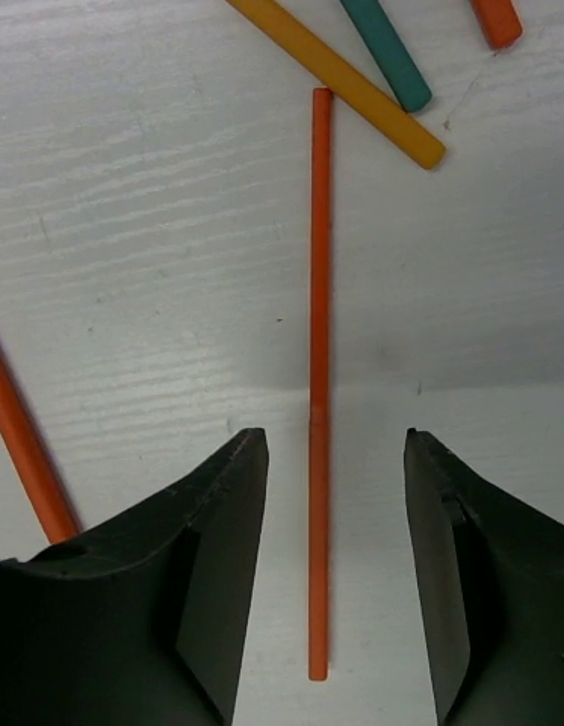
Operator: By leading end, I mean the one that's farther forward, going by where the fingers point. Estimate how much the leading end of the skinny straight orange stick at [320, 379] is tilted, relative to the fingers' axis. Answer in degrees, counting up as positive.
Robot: 65
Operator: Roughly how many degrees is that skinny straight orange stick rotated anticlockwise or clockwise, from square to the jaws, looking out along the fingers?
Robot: clockwise by 2 degrees
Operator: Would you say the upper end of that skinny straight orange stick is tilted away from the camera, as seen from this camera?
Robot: no
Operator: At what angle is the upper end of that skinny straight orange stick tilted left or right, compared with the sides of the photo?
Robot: 0 degrees
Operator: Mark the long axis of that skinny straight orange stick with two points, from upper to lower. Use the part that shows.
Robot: [321, 88] and [318, 679]
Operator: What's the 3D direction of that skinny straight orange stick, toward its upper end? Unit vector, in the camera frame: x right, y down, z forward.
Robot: (-0.02, -0.91, -0.41)
